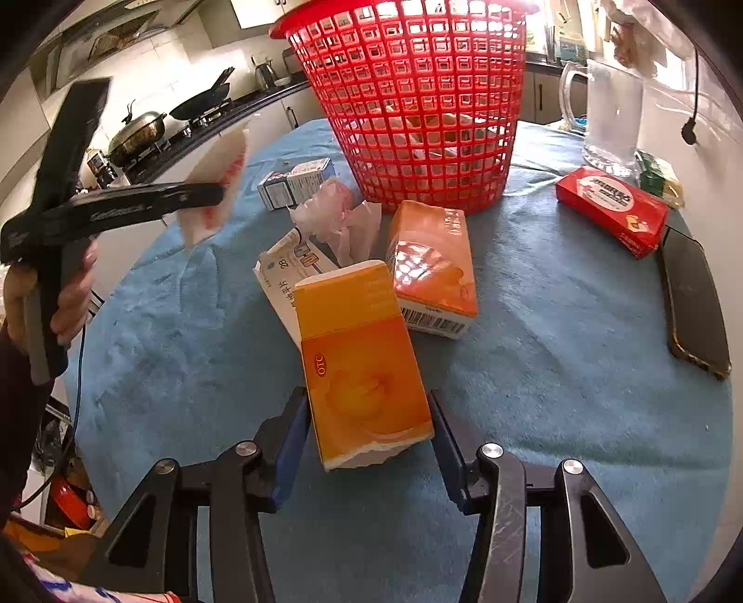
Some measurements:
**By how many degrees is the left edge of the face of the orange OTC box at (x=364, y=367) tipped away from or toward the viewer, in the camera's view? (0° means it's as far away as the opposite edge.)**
Away by 2°.

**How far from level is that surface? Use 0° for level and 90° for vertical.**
18°.

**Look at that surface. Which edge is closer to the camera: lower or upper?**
Lower.

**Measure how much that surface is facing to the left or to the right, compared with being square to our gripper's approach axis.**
Left by 3°.

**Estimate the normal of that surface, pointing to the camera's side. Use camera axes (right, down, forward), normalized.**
x=-0.02, y=-0.41, z=-0.91

